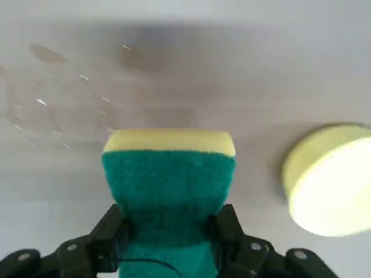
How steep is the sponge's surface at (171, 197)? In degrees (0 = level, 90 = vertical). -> 9°.
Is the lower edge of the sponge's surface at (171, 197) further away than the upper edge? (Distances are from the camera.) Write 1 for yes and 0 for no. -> 1
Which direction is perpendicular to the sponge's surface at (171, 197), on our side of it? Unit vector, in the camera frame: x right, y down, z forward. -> (0.02, 0.38, -0.92)
